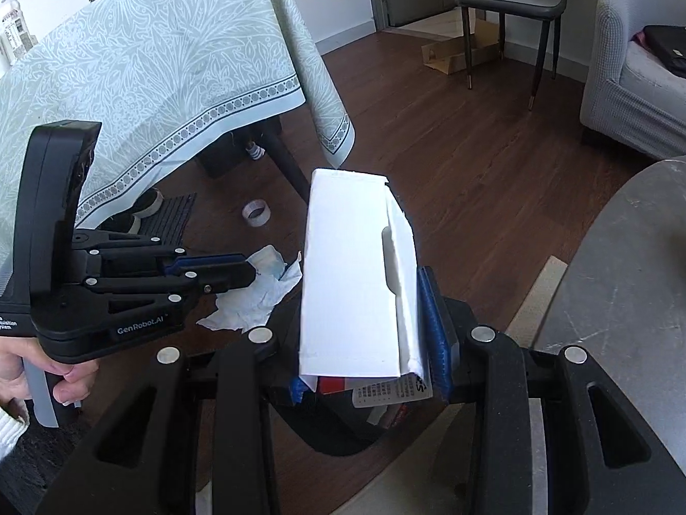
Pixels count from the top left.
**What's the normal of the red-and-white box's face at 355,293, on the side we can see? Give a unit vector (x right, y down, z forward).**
x=0.06, y=-0.58, z=-0.82

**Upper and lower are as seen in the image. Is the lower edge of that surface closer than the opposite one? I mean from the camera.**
yes

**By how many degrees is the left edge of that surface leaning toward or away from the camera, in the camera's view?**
5 deg toward

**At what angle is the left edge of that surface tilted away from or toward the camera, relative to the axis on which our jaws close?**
7 deg toward

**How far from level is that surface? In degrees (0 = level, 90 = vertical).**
16 deg

